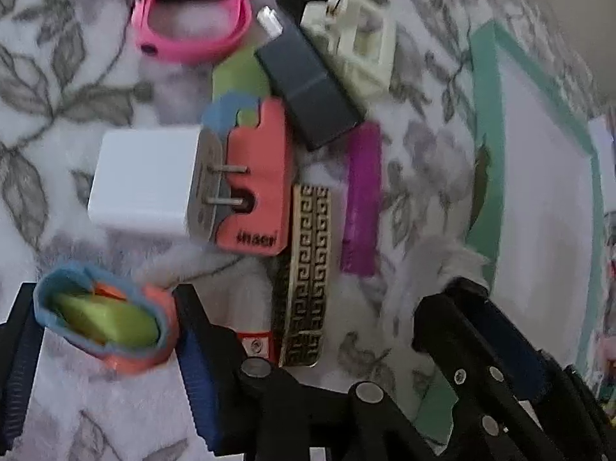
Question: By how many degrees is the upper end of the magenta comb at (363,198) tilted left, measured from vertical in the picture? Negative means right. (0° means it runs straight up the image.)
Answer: -3

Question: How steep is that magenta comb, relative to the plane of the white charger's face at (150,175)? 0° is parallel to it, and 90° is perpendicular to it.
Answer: 1°

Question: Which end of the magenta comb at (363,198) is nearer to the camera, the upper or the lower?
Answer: Lower

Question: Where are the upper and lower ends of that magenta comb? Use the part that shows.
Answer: (364,121) and (356,275)

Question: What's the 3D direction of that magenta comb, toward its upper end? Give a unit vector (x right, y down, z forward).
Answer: (0.11, -0.97, 0.19)

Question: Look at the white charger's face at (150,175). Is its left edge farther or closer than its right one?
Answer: Farther

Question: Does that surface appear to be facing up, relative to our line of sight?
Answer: Yes

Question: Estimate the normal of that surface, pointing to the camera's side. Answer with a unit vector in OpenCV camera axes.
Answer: (-0.10, -0.19, -0.98)

